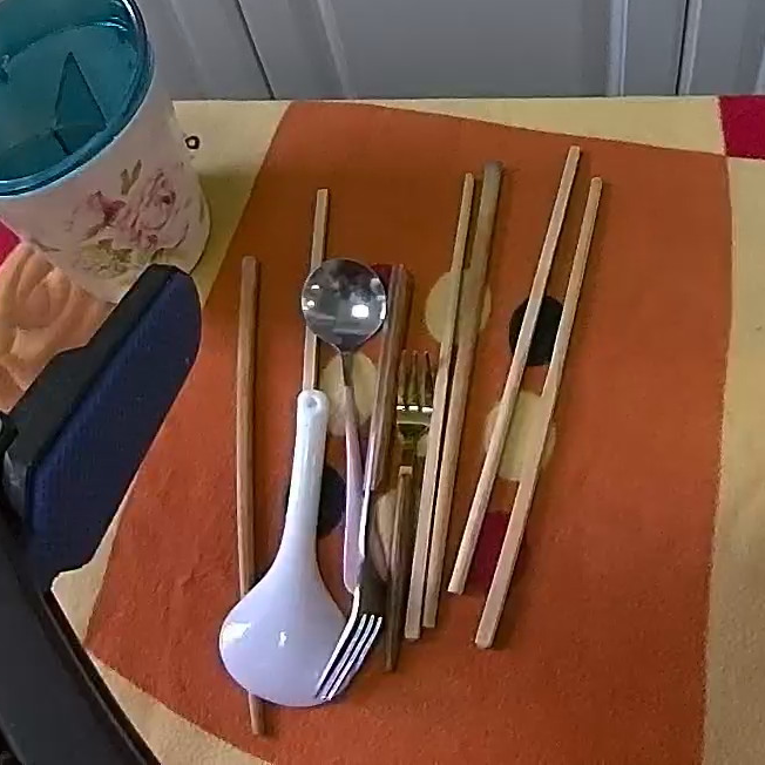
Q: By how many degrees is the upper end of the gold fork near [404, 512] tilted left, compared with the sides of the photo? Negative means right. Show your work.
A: Ends: upper [421, 351]; lower [390, 670]
Result: -6
